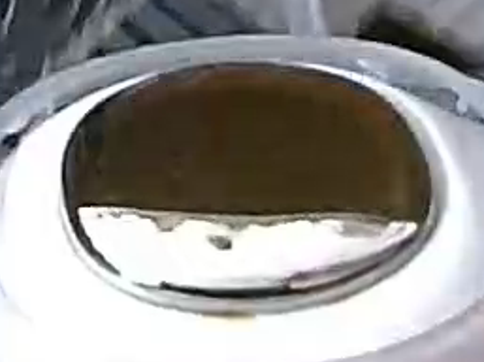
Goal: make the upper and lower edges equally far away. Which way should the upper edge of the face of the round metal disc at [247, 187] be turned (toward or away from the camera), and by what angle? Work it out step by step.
Normal (right, down, forward): [0.04, -0.63, -0.77]
Result: turn it toward the camera by 39 degrees
